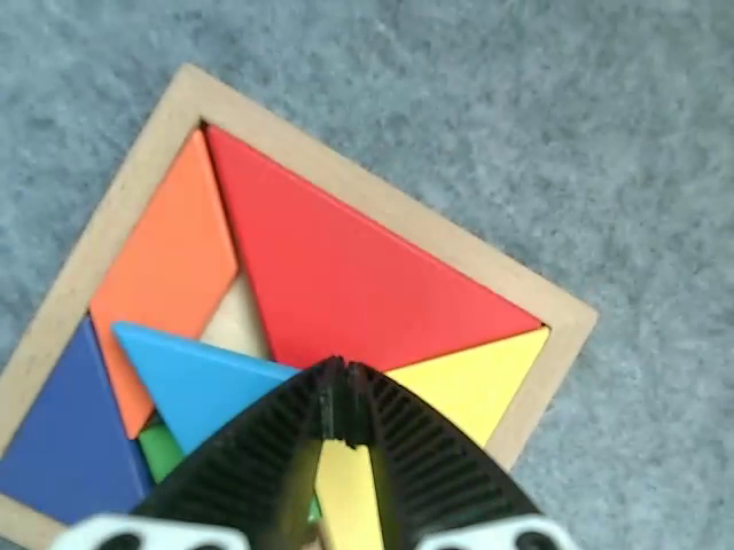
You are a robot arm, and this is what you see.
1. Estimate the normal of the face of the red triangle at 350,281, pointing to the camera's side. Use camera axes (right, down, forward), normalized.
(0.09, 0.05, -1.00)
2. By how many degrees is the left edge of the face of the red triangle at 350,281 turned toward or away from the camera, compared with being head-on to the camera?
3° toward the camera.
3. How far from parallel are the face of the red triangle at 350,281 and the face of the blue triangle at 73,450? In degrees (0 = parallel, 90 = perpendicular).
2°.
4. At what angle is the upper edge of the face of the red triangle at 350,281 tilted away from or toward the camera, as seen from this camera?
3° toward the camera.
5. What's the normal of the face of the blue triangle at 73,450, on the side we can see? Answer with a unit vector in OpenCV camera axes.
(0.06, 0.04, -1.00)
